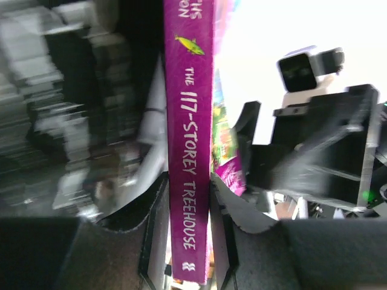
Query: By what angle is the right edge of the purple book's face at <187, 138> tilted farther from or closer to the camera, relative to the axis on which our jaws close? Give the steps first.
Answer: Normal (right, down, forward): x=-0.07, y=0.33, z=-0.94
Line between the fingertips: x=1.00, y=0.01, z=0.00
Result: Closer by 4°
